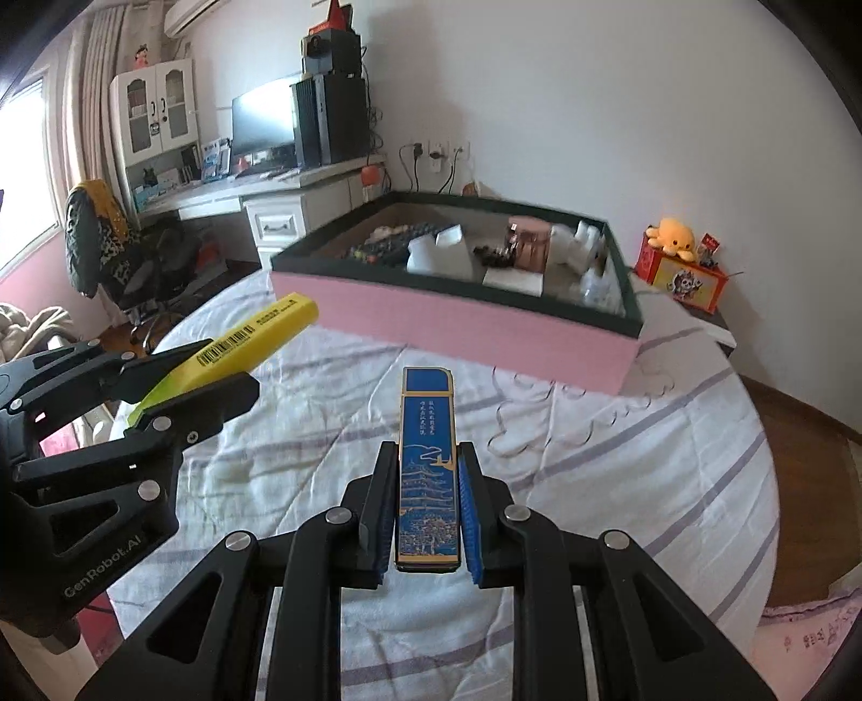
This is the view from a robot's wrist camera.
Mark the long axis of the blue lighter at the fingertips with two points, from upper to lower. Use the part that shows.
<426, 366> and <429, 573>
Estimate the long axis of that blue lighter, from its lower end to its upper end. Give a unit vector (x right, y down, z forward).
(-0.02, -0.67, 0.74)
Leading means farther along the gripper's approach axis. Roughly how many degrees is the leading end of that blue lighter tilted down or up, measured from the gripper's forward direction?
31° up
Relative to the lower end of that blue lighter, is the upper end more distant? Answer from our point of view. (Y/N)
Y
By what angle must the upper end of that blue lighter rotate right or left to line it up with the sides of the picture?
turn it 1° right
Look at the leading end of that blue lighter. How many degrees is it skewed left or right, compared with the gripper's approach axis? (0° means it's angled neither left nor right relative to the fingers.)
0°
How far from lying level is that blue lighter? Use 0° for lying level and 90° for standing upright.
3°
